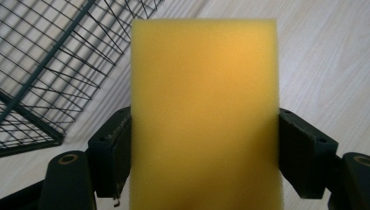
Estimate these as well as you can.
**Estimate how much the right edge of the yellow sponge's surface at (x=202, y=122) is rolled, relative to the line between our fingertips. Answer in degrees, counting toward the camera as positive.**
0

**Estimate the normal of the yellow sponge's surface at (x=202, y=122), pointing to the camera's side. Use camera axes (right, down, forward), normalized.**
x=-0.01, y=0.01, z=-1.00

